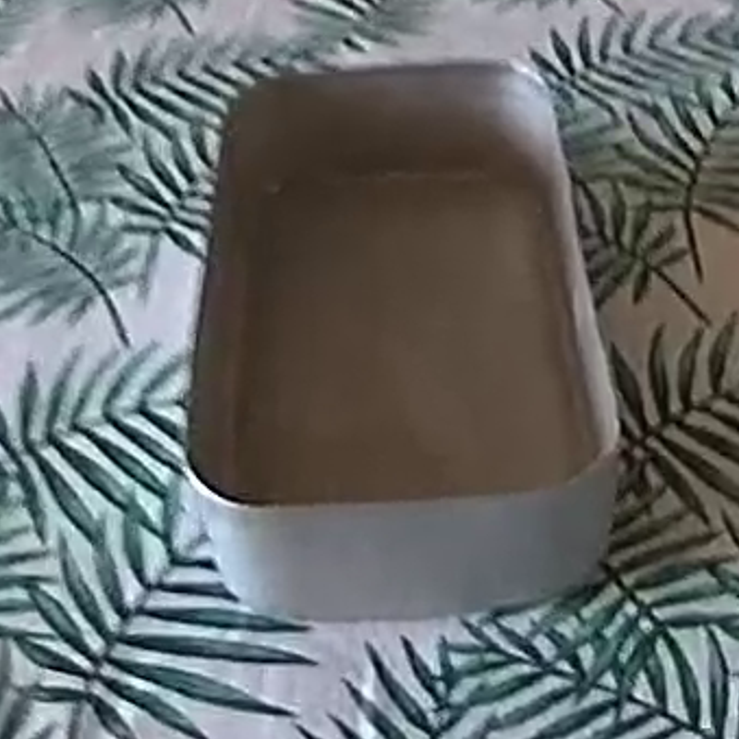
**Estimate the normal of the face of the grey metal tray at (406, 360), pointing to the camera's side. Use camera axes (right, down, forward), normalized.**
(-0.09, -0.67, -0.73)

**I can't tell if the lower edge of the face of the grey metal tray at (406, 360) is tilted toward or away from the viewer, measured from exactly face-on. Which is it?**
Toward the viewer

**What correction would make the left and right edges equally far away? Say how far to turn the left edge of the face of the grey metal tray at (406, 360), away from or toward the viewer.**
Turn it toward the viewer by 5 degrees

